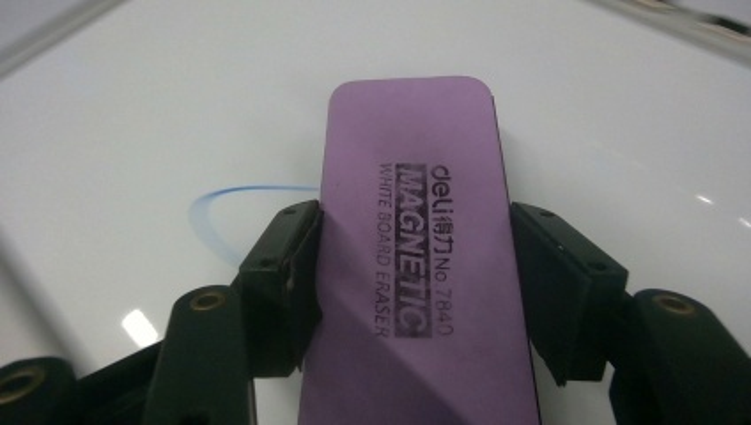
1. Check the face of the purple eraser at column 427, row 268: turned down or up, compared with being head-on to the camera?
Up.
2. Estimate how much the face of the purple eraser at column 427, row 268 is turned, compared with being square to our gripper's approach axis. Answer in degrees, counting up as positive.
40
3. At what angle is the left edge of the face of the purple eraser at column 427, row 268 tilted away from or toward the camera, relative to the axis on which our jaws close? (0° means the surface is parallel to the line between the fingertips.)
5 degrees away.
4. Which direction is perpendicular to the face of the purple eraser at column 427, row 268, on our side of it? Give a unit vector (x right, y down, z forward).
[-0.08, -0.38, -0.92]
